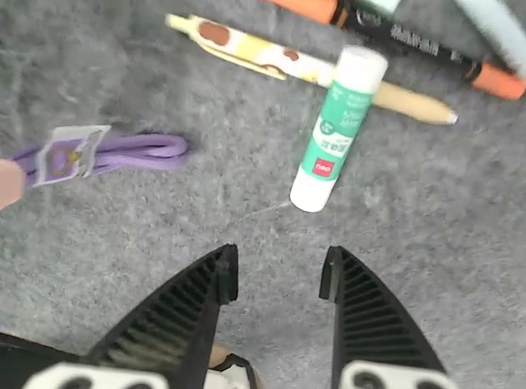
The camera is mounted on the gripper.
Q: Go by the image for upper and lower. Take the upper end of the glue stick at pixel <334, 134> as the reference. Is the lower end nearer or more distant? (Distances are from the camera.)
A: more distant
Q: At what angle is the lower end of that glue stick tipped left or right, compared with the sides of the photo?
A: 22 degrees left
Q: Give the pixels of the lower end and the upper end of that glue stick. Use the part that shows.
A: <303, 210> and <369, 49>
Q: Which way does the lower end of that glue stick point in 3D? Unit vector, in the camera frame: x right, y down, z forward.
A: x=-0.27, y=0.81, z=0.52
